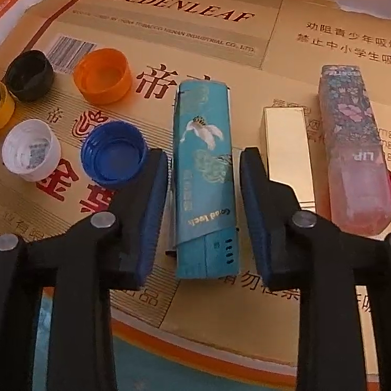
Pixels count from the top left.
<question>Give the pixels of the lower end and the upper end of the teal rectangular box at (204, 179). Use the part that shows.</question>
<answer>(207, 278) and (200, 79)</answer>
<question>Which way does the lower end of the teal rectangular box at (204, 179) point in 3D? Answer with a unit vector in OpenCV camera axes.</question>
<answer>(0.02, 0.96, -0.28)</answer>
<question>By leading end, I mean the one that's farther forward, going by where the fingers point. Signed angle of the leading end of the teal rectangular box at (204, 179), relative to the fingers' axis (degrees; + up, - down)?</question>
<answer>37</answer>
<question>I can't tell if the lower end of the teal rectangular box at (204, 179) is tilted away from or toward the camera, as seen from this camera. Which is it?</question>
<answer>toward the camera</answer>
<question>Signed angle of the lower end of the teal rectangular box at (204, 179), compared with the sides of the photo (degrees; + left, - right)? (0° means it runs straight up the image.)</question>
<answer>-2</answer>
